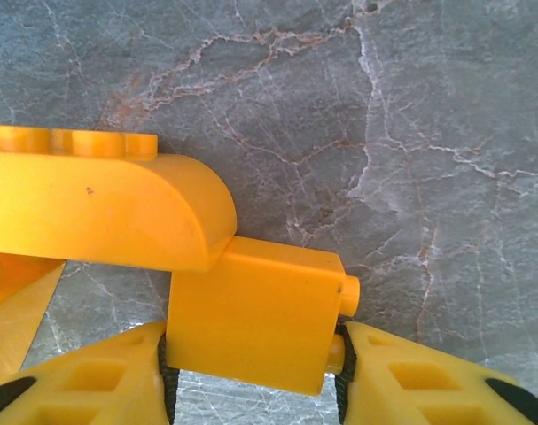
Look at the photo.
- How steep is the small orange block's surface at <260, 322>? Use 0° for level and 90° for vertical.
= 2 deg
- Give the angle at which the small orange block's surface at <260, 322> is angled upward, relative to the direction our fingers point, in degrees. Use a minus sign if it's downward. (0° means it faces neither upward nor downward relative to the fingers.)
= 16
